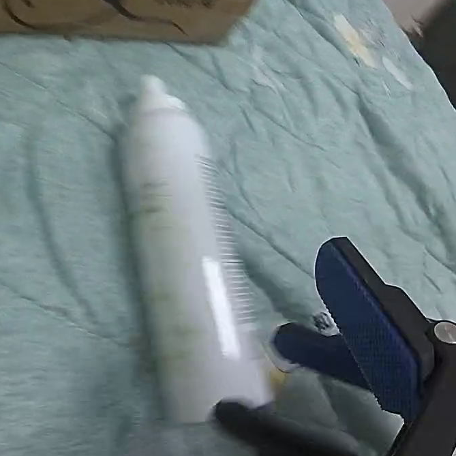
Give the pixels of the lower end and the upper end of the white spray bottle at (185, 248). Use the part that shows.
(223, 418) and (145, 75)
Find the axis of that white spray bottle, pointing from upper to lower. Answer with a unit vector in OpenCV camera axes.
(0.26, 0.93, -0.27)
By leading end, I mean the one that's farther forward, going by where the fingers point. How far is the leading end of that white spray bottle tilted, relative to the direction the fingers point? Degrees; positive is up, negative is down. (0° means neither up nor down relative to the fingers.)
41
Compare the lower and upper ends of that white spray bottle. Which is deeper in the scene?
Upper.
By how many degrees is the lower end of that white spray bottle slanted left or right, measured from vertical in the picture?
Right by 13°.
